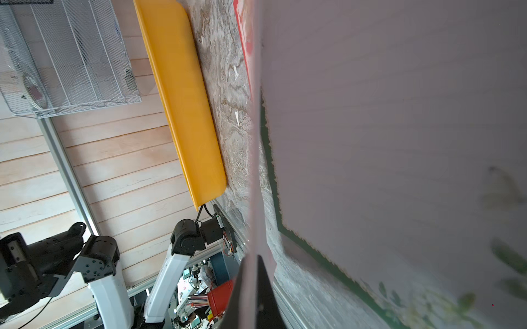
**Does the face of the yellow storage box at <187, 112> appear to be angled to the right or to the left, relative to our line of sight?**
To the right

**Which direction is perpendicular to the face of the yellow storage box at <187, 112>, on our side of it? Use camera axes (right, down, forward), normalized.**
x=0.68, y=0.12, z=-0.72

